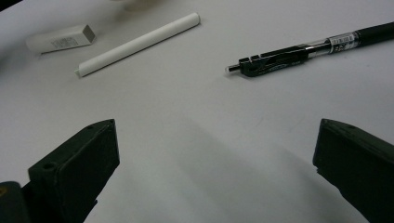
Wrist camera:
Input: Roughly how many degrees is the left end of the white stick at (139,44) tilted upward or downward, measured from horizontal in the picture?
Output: Down by 24°.
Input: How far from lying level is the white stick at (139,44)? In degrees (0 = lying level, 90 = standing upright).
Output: 0°.
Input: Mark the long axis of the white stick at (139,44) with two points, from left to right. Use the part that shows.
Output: (75,73) and (200,17)
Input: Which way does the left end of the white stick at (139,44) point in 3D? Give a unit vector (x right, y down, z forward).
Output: [-0.91, 0.41, -0.01]
